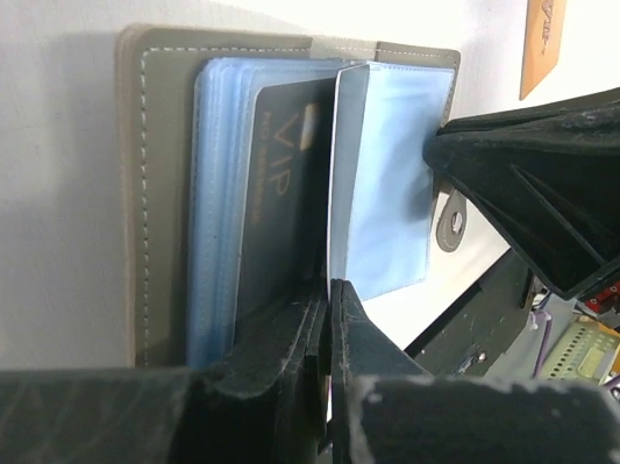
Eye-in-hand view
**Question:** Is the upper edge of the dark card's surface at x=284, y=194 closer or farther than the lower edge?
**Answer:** Closer

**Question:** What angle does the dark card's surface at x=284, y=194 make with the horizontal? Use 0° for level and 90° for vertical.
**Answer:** 5°

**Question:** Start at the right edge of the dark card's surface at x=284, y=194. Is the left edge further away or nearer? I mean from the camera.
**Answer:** Nearer

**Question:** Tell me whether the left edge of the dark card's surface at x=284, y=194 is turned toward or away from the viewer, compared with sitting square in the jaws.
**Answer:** Toward

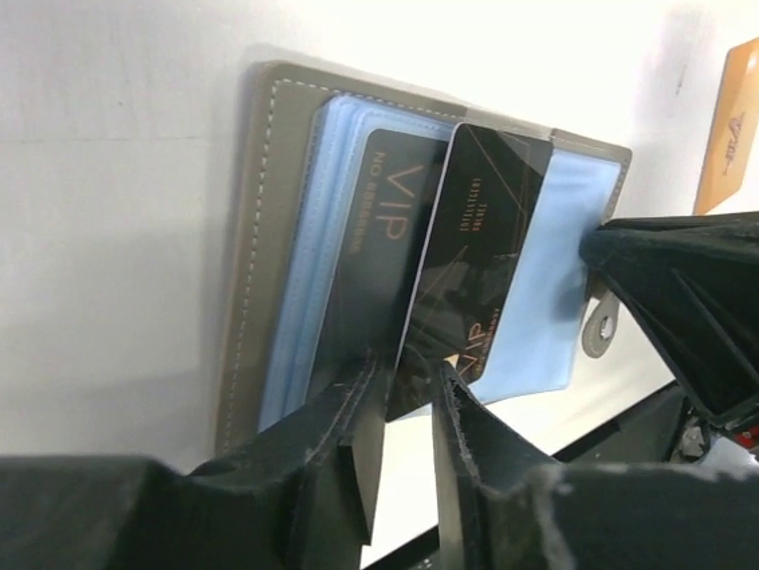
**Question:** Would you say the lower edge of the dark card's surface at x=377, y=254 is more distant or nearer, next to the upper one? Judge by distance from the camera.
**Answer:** More distant

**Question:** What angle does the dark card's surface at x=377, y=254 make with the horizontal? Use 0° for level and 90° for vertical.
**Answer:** 4°

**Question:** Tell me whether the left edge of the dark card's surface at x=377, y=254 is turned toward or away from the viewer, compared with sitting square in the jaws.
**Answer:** Toward

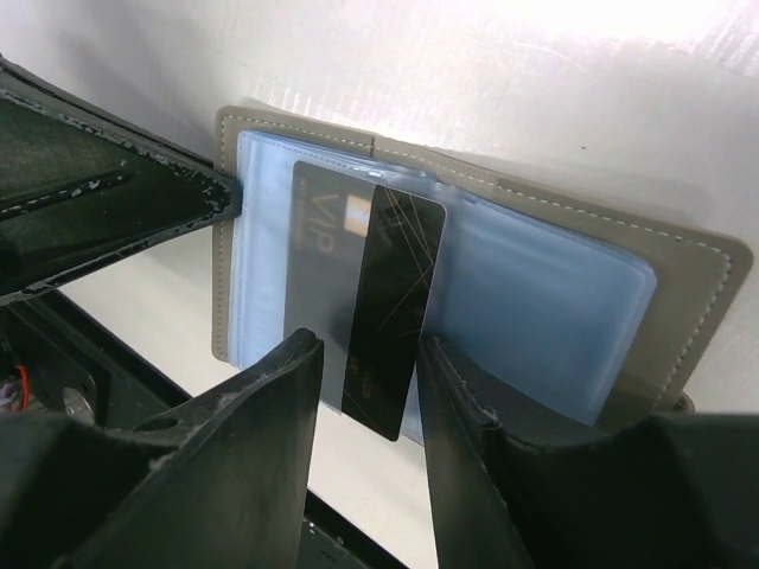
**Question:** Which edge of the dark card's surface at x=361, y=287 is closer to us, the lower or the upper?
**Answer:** Upper

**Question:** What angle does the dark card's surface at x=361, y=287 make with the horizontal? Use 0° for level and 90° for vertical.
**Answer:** 3°

